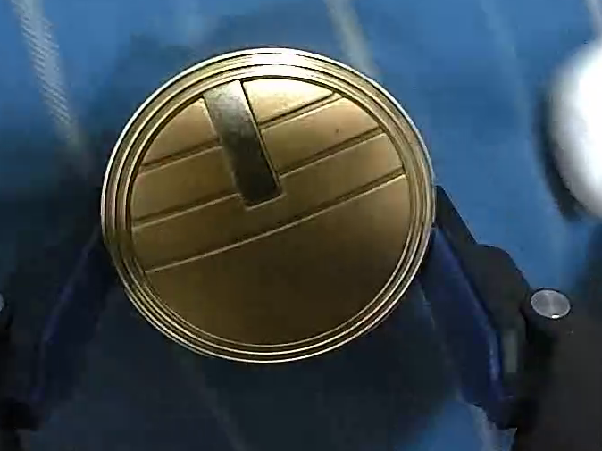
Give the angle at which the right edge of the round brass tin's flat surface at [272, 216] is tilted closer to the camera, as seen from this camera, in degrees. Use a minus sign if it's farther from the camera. -5
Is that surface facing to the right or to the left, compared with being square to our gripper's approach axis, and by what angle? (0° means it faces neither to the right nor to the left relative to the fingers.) To the right by 3°.
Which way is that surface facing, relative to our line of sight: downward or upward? Downward.
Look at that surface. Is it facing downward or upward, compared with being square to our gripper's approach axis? Upward.
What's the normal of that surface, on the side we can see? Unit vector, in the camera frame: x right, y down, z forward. x=0.13, y=0.22, z=-0.97
